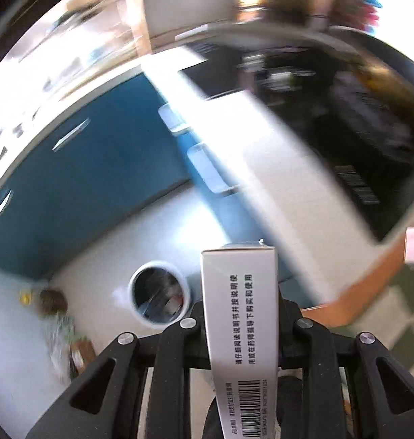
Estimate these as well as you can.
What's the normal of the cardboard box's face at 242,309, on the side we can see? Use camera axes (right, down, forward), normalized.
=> [-0.20, -0.11, -0.97]
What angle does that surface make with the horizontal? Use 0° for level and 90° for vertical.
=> 16°.
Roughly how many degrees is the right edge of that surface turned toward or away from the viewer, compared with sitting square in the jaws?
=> Toward the viewer by 2°.
